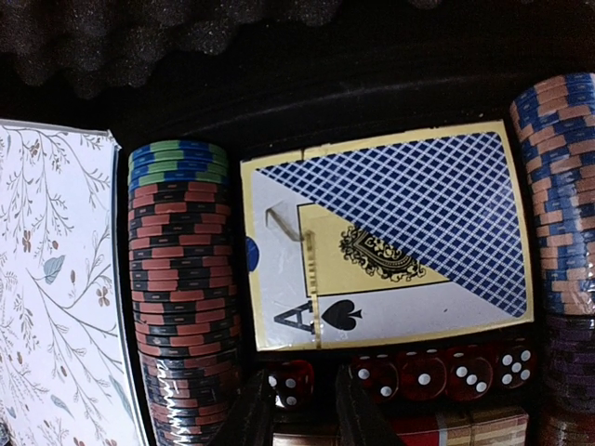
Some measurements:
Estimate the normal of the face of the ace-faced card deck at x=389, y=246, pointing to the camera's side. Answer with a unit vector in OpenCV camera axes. (-0.27, -0.10, -0.96)
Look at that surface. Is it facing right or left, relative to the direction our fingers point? Left.
